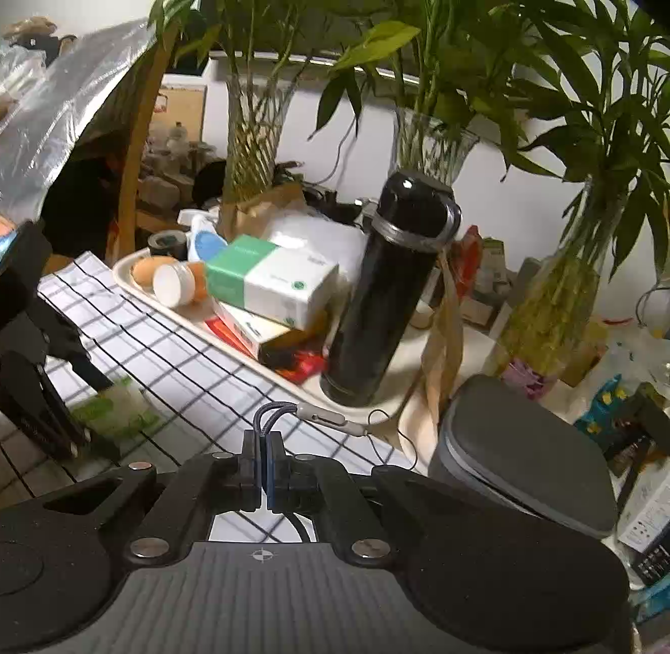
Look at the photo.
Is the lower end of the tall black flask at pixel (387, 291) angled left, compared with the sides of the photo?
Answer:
Yes
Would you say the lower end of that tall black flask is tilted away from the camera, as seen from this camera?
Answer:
Yes
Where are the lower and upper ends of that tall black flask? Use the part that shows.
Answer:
(341, 404) and (426, 176)
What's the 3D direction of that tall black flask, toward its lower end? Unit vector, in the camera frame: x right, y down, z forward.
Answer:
(-0.25, 0.77, 0.58)
